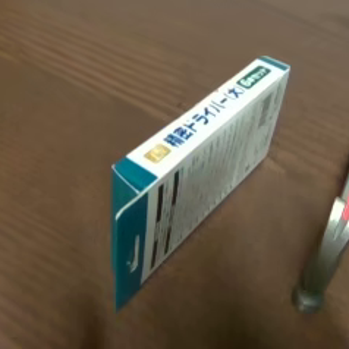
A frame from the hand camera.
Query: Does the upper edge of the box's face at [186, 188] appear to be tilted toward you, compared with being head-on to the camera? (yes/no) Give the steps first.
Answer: Normal (right, down, forward): x=0.77, y=0.50, z=-0.39
Result: yes
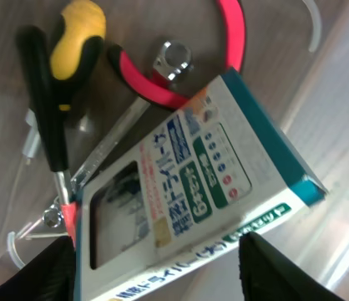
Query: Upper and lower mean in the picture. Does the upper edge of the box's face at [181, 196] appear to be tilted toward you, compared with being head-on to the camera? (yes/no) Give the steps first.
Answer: Normal (right, down, forward): x=-0.63, y=-0.41, z=-0.66
Result: no
